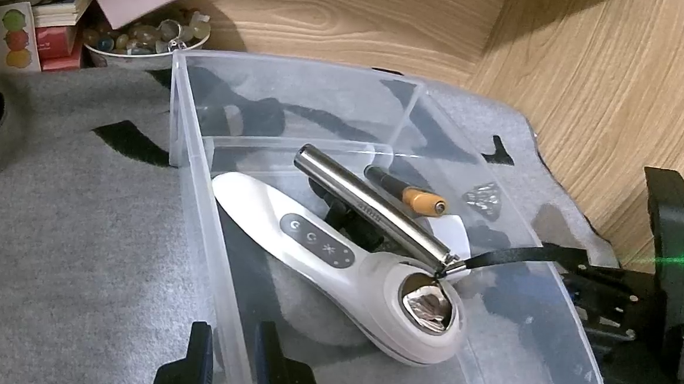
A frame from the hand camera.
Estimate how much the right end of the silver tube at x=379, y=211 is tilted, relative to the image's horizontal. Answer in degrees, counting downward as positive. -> 37
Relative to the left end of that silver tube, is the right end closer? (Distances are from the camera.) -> yes
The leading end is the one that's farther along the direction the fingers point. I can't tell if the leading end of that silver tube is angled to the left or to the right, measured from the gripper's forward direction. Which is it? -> to the left
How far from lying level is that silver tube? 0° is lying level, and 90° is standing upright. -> 6°
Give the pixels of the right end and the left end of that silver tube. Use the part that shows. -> x=458, y=275 and x=297, y=152
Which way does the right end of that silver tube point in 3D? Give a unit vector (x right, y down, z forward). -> x=0.78, y=0.56, z=-0.30
